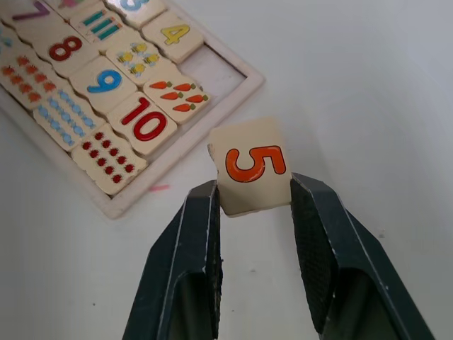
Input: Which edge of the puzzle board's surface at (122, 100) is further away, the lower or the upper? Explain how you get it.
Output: Normal (right, down, forward): (0.09, -0.30, -0.95)
Result: Upper
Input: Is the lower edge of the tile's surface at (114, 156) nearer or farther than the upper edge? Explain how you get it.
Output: Normal (right, down, forward): (0.06, -0.30, -0.95)
Result: Nearer
